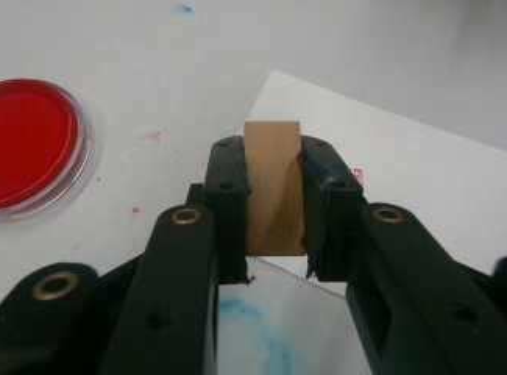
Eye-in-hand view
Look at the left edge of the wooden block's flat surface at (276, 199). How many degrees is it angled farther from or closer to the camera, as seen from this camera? 5° closer.
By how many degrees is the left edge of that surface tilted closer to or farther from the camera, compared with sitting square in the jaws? 1° closer.
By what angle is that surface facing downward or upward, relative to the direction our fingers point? 19° up.
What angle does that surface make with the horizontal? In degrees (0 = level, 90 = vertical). 20°.
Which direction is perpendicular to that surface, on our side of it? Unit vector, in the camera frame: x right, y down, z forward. (0.02, -0.02, -1.00)
